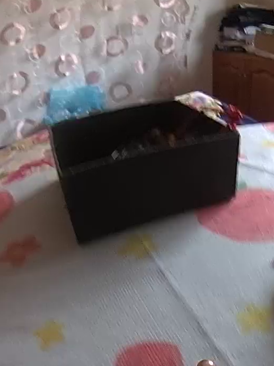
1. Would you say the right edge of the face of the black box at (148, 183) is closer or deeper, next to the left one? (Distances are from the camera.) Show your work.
Normal (right, down, forward): (0.30, 0.41, -0.86)
Result: Deeper.
